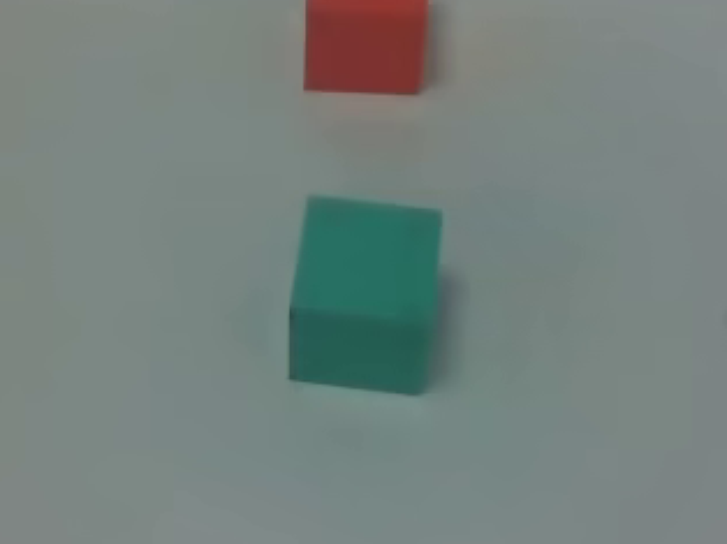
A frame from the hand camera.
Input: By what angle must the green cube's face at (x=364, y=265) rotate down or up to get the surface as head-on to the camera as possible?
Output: turn it 34 deg down
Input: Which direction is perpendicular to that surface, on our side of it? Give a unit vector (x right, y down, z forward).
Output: [0.06, -0.55, -0.83]
